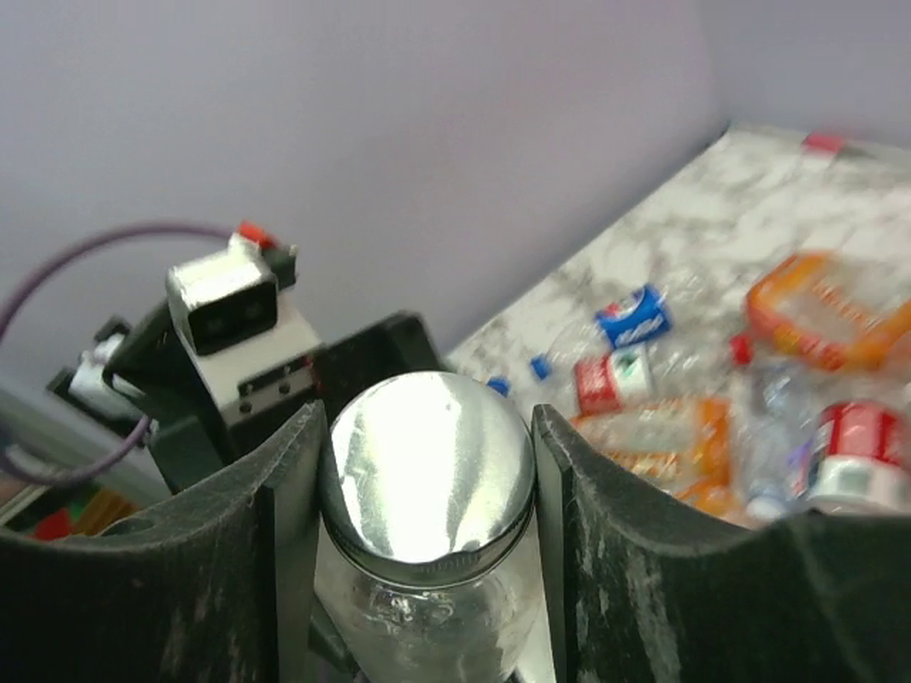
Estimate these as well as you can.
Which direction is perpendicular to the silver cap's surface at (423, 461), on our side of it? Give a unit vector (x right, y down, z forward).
x=-0.05, y=-0.67, z=-0.74

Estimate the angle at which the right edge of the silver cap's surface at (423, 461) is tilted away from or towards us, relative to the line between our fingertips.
2 deg towards us

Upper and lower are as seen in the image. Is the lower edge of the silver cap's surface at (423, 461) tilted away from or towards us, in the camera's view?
towards us

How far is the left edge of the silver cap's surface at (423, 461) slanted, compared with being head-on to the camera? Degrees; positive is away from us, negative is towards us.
7

